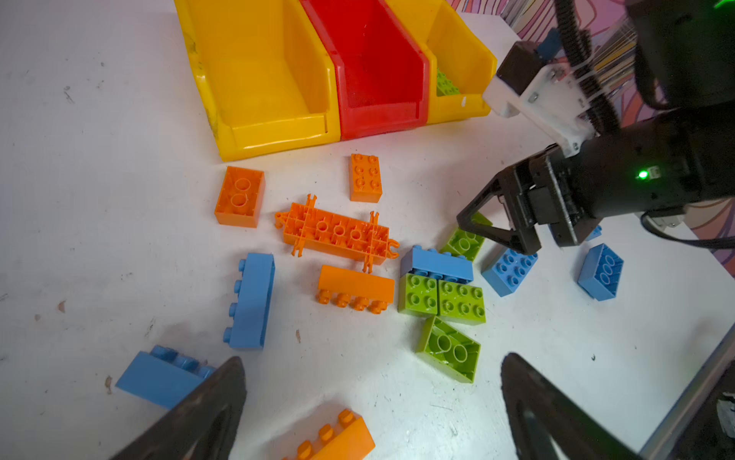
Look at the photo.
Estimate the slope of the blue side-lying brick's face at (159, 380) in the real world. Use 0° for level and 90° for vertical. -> 1°
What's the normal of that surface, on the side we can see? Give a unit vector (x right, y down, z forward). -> (0.25, -0.43, -0.87)
